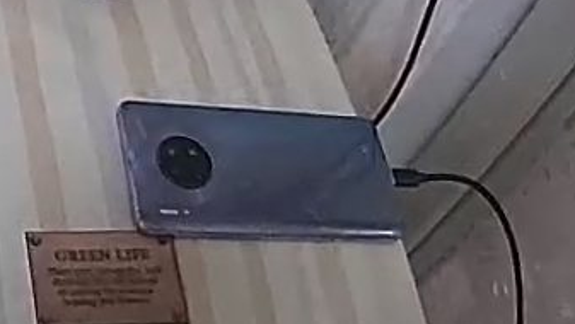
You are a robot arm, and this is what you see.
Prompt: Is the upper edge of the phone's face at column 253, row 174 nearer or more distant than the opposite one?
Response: more distant

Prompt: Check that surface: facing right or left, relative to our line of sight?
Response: right

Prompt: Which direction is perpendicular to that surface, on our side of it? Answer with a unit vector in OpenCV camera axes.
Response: x=0.44, y=-0.55, z=-0.71

